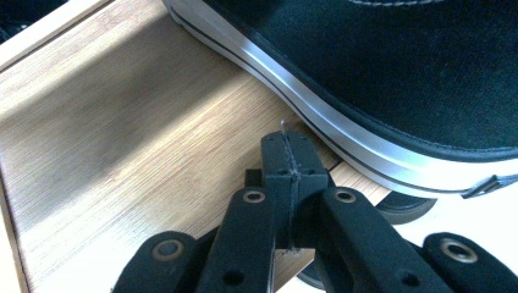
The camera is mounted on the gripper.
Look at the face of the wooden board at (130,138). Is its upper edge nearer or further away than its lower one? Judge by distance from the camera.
further away
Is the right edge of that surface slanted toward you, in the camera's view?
yes
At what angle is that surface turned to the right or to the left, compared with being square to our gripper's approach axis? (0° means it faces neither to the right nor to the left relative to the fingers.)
14 deg to the left
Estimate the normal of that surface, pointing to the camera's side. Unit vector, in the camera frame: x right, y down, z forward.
[-0.18, -0.39, -0.90]
